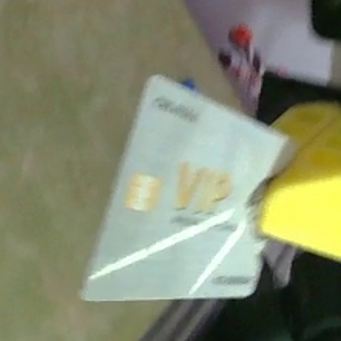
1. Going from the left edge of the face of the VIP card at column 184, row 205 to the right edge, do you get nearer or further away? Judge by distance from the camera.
further away
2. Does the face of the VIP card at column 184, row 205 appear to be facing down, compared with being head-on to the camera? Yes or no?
yes
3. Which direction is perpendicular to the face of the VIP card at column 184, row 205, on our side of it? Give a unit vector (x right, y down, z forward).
[0.76, 0.29, -0.58]
